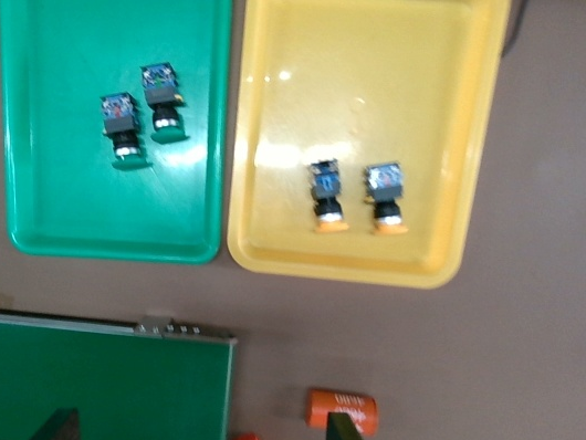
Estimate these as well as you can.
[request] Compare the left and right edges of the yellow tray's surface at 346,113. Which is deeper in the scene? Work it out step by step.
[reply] Normal (right, down, forward): [0.07, 0.07, -0.99]
Result: the right edge
